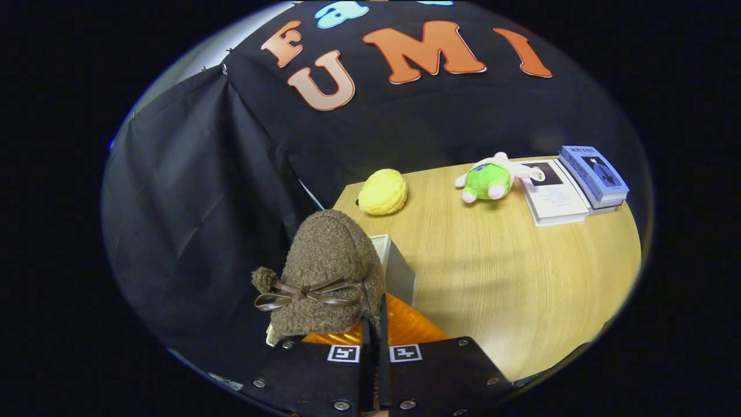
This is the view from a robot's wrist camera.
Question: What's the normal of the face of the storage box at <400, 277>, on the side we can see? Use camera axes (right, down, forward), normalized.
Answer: x=0.90, y=-0.16, z=-0.41

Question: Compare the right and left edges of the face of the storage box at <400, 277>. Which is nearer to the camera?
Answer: left

